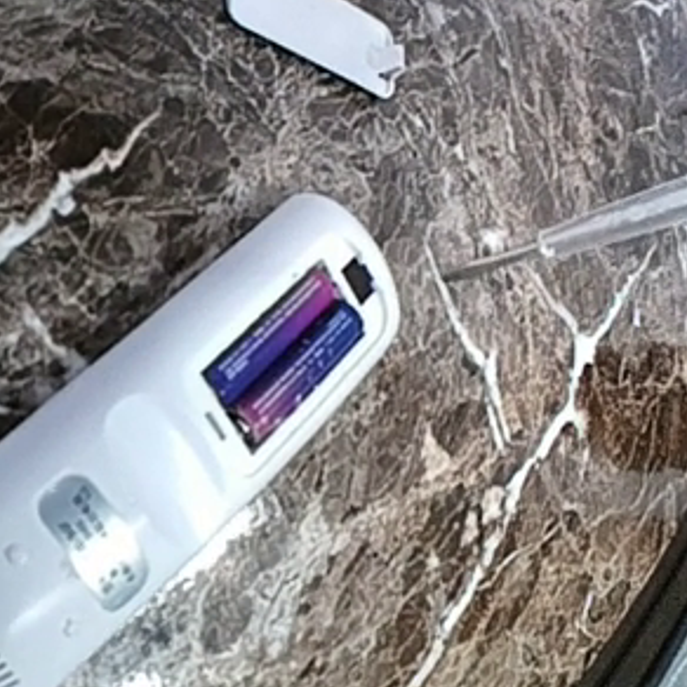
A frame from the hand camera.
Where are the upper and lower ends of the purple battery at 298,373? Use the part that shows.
356,312 and 239,434
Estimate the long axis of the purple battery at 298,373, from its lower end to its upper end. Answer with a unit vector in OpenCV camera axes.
x=0.55, y=-0.57, z=0.60
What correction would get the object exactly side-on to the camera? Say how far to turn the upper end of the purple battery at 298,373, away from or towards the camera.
Turn it towards the camera by 34°
